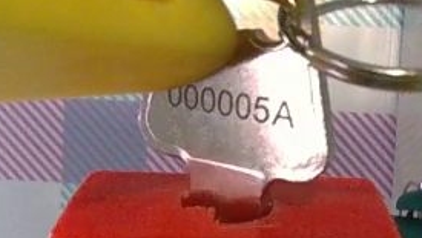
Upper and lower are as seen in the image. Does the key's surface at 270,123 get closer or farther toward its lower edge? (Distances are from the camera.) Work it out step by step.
Normal (right, down, forward): [-0.04, 0.15, -0.99]
Result: Farther
